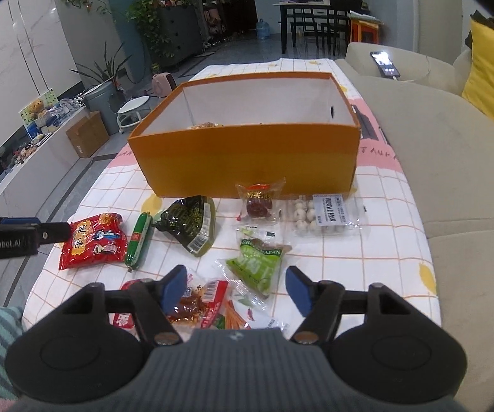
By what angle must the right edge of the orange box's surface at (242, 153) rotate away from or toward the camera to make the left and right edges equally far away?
Turn it 11° away from the camera.
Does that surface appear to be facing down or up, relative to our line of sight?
Down.
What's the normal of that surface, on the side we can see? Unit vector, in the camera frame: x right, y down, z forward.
x=-0.15, y=0.74, z=-0.66
